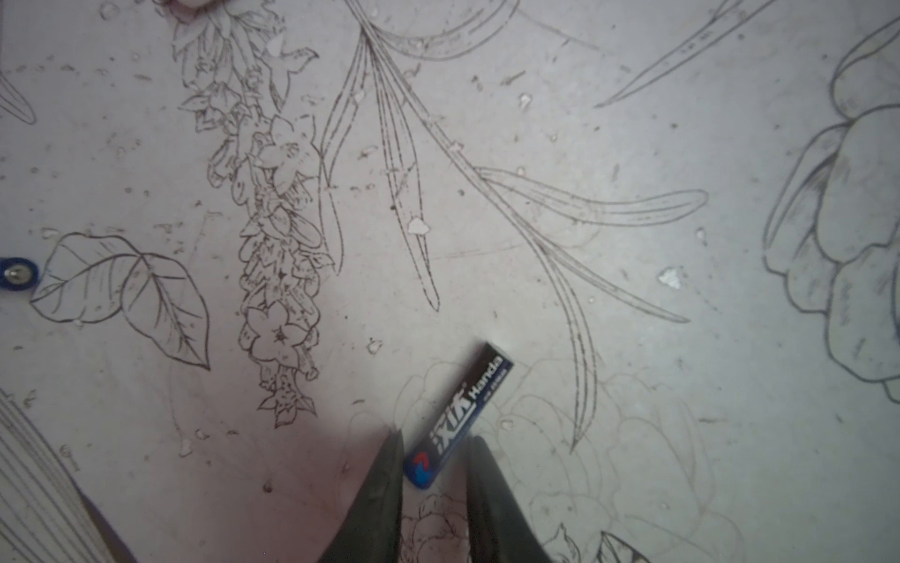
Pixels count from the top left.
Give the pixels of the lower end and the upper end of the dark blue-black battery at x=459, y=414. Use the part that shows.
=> x=411, y=482 and x=502, y=353
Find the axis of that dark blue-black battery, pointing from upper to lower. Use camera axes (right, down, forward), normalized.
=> (-0.59, 0.81, 0.03)
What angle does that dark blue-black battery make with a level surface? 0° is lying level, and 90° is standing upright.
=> 1 deg
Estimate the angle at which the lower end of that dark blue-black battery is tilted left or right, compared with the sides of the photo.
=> Left by 35 deg
